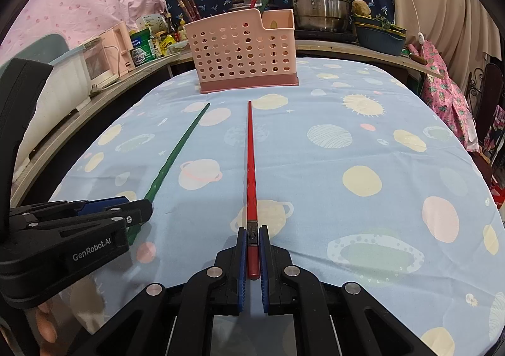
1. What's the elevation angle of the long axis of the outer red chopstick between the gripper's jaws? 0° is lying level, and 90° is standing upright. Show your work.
Ends: upper <249, 101>; lower <253, 279>
Axis, lower to upper (right, down, forward): [-0.02, -0.69, 0.72]
Up: [-0.14, -0.69, -0.71]
Result: 1 degree
